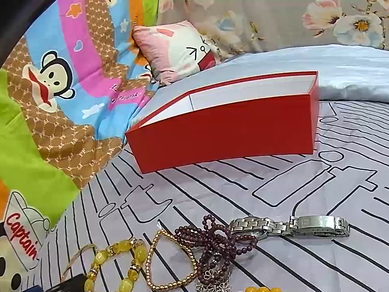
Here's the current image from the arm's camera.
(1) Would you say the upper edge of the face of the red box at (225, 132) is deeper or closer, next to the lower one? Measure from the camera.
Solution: closer
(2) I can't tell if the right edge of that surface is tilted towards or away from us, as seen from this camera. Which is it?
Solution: towards
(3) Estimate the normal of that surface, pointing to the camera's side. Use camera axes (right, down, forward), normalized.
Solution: (-0.39, 0.47, -0.79)
